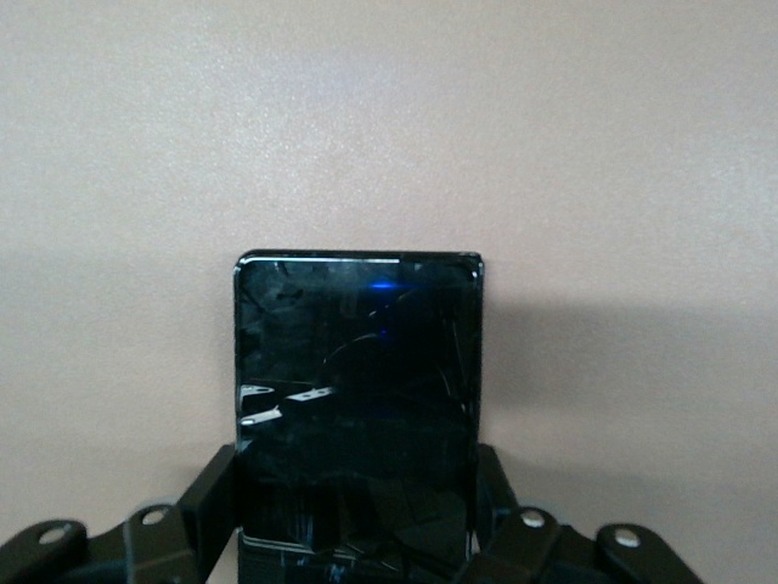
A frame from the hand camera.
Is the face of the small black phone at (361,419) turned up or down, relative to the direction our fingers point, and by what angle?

Up by 3 degrees

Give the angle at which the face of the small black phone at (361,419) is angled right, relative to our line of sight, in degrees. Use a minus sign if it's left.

-7

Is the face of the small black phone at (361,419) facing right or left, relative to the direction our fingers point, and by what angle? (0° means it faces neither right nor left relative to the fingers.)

Left by 4 degrees

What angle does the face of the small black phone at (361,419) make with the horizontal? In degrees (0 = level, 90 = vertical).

2 degrees

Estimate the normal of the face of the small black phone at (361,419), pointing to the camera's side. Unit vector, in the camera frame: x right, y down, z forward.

x=-0.07, y=0.06, z=-1.00

